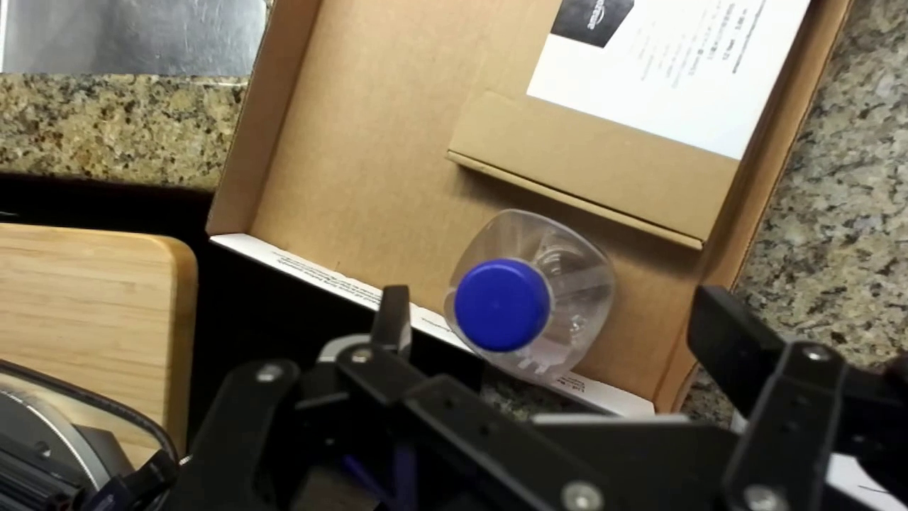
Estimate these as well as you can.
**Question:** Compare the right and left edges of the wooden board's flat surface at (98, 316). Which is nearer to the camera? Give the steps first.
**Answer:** Normal (right, down, forward): [-0.26, -0.01, -0.96]
Result: right

